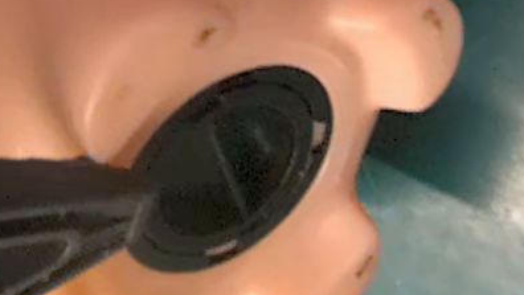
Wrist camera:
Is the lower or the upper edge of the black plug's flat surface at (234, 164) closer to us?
The upper edge.
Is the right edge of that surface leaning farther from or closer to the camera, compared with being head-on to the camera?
Farther from the camera.
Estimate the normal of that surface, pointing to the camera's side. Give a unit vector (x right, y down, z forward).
(0.45, 0.44, -0.78)
